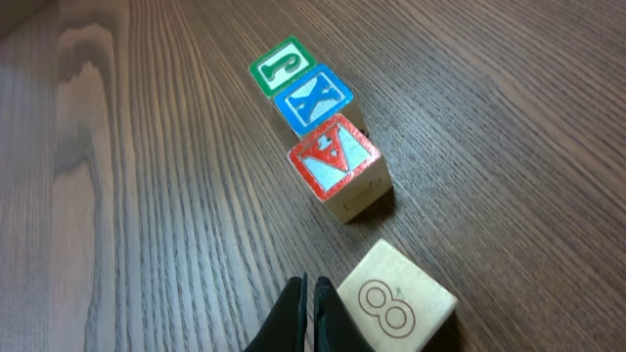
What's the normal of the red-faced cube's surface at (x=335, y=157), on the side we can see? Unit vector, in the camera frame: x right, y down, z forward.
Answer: (-0.34, -0.41, -0.85)
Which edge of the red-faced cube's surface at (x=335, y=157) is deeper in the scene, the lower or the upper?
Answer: Upper
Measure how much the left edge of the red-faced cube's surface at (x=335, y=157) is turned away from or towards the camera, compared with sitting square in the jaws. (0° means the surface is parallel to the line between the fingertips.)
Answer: 20° away
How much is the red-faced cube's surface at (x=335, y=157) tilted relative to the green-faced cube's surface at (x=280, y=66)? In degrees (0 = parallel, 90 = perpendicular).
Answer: 0°
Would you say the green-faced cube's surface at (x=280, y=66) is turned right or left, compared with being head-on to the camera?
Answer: Left
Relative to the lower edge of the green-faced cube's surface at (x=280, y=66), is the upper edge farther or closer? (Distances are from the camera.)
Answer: Farther
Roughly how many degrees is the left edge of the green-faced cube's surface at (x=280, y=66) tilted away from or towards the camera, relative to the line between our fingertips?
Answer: 20° away
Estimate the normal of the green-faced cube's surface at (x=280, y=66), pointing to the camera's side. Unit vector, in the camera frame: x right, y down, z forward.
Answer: (-0.33, -0.42, -0.84)
